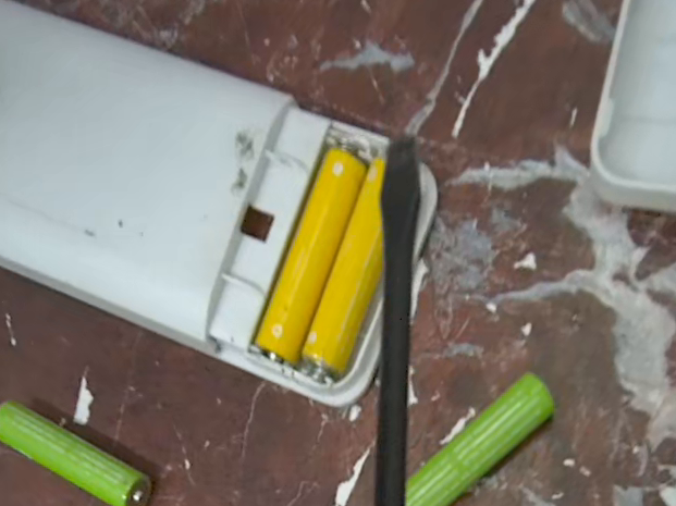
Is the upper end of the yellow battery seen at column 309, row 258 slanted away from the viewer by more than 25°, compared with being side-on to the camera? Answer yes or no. No
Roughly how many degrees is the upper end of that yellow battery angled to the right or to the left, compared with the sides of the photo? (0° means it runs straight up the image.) To the right by 21°
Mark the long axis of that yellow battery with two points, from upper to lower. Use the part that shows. column 350, row 153 and column 271, row 354
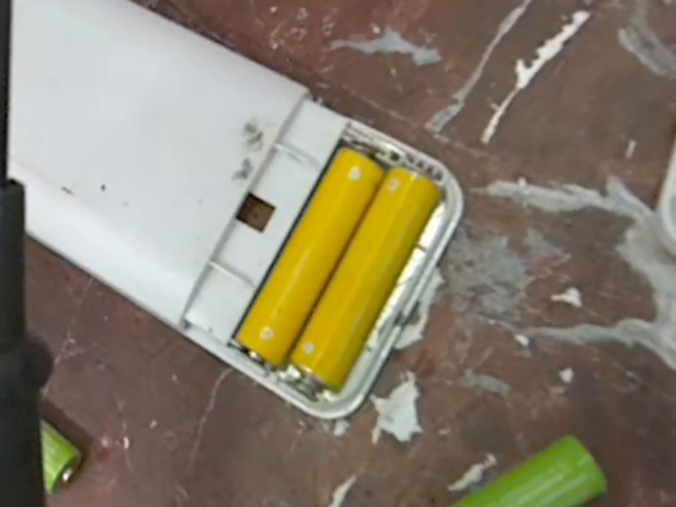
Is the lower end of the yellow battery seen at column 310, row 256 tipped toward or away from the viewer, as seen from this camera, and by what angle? Toward the viewer by 7°
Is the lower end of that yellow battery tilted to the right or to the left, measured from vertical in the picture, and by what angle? To the left by 29°
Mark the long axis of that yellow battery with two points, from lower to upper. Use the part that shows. column 255, row 355 and column 365, row 155
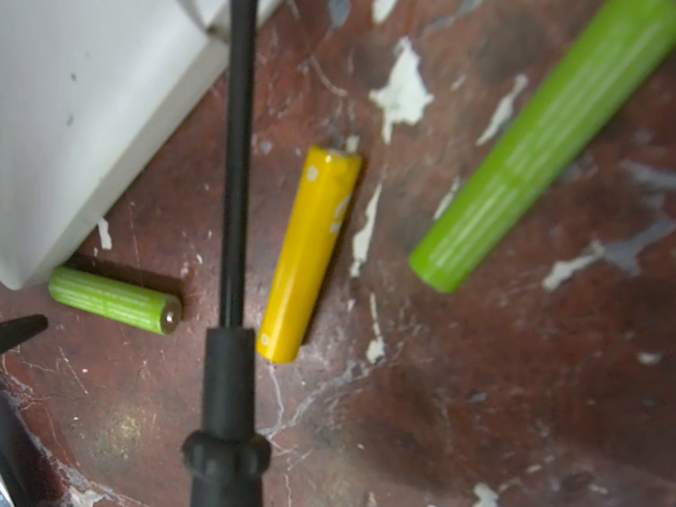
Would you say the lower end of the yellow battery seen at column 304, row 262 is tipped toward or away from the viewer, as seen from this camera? Away from the viewer
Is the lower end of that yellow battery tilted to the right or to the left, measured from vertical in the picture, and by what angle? To the left by 16°
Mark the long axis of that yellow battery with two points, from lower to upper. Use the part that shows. column 275, row 362 and column 336, row 149
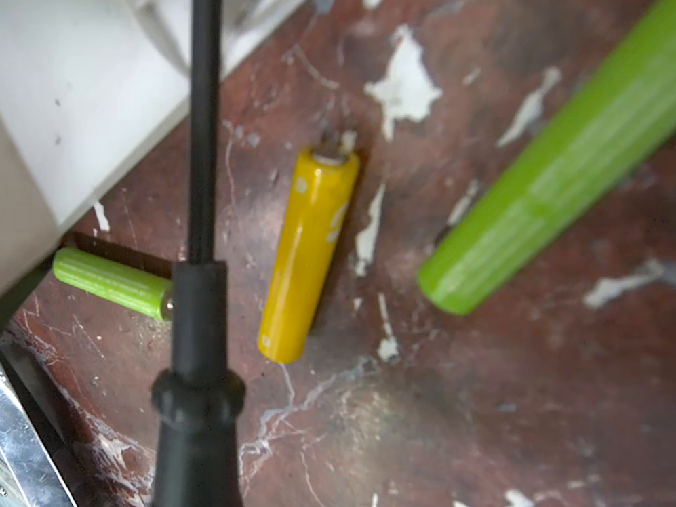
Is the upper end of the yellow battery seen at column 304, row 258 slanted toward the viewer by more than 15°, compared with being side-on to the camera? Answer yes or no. Yes
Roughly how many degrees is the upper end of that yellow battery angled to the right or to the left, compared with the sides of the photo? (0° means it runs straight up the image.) To the right by 14°
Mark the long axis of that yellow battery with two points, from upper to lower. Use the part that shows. column 332, row 146 and column 278, row 362
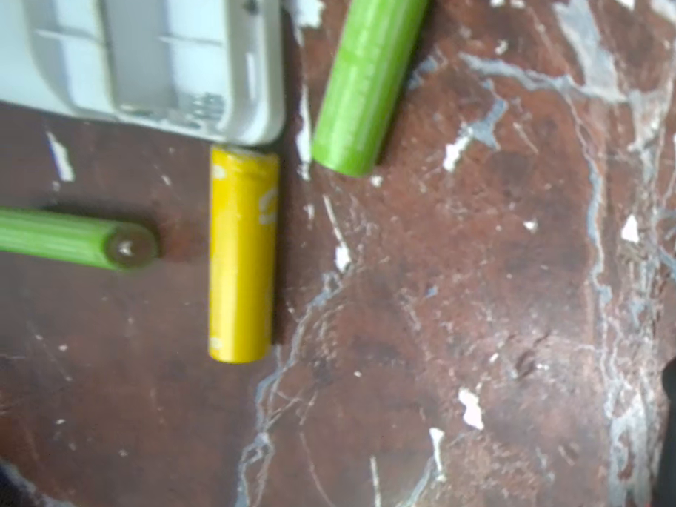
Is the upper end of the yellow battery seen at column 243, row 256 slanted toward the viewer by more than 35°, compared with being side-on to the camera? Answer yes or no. No
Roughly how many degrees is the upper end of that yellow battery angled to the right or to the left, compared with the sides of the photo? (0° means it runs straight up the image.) To the right by 1°
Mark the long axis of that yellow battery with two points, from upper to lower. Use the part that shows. column 246, row 150 and column 241, row 362
